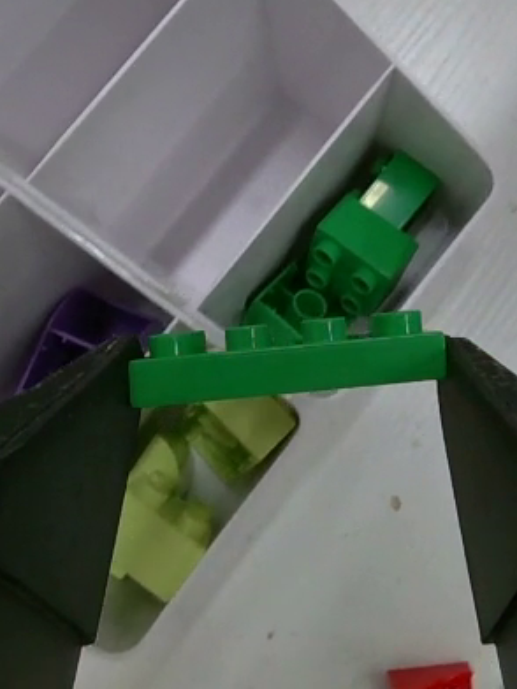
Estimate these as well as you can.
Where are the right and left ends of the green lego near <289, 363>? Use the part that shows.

<445, 346> and <129, 379>

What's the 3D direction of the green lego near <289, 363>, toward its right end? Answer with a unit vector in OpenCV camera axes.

[0.99, -0.10, 0.00]

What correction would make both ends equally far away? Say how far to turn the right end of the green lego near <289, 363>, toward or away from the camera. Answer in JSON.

{"turn": "toward", "degrees": 2}

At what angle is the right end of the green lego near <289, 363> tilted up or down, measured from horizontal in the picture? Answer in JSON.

{"direction": "up", "degrees": 6}

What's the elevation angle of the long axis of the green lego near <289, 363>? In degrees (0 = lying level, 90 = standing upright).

5°

